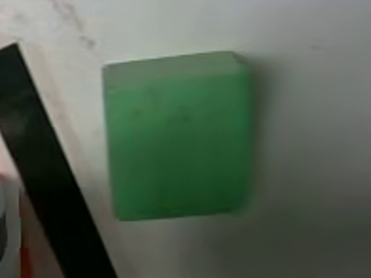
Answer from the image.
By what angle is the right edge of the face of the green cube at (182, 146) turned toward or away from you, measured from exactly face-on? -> Away by 3°
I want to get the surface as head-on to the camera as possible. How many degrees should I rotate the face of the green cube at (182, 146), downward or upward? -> Turn it up by 15°
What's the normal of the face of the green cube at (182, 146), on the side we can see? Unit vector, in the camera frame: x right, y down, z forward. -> x=0.05, y=0.25, z=-0.97
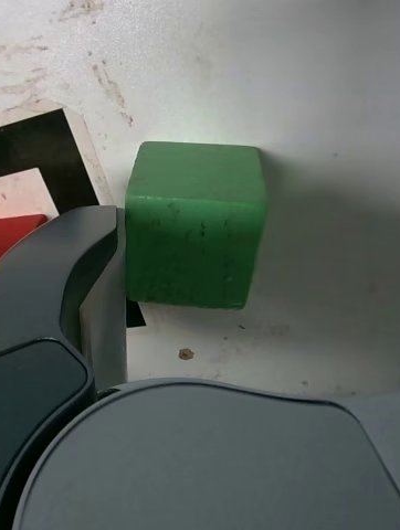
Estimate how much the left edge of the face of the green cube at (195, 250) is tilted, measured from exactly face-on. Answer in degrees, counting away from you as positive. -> -1
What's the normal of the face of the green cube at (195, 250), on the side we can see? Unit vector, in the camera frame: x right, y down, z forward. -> x=0.03, y=0.60, z=-0.80
